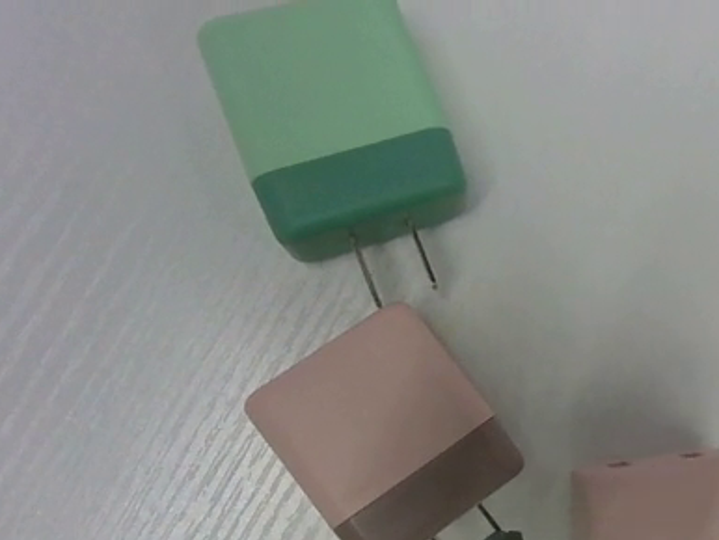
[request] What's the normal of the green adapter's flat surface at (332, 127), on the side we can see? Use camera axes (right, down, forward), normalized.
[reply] [-0.16, -0.04, -0.99]
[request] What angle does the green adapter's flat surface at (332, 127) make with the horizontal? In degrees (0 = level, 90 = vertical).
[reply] 8°
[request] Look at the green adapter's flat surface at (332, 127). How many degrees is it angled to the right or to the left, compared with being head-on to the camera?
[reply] 11° to the left
